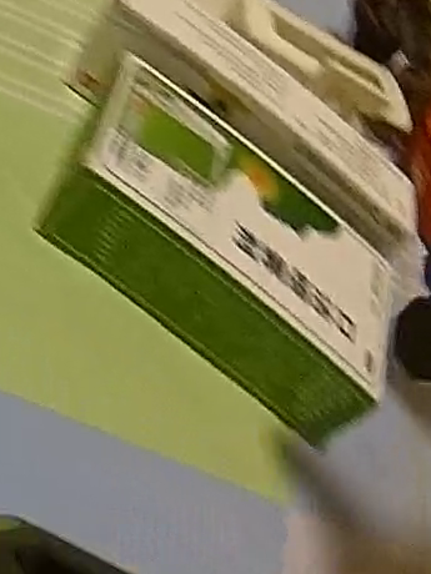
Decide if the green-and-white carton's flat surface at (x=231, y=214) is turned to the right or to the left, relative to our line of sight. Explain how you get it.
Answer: Normal (right, down, forward): (0.60, -0.45, -0.66)
Result: Right.
